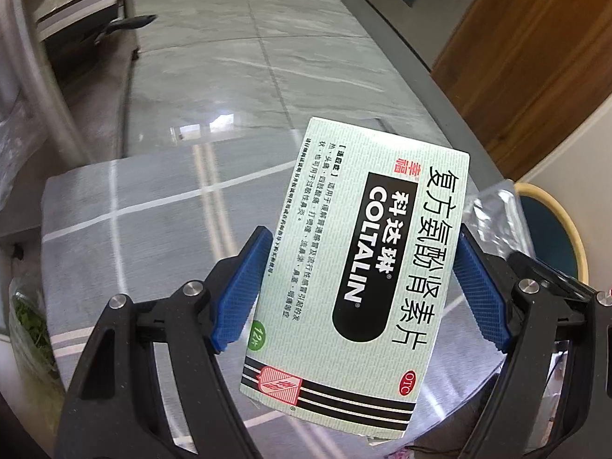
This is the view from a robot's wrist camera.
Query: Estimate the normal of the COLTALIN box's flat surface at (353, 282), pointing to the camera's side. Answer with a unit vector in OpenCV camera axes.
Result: [-0.17, -0.19, -0.97]
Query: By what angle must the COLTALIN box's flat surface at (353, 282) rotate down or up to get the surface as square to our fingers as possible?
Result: turn it down by 40 degrees
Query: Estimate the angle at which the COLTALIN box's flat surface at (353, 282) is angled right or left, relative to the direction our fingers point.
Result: 0 degrees
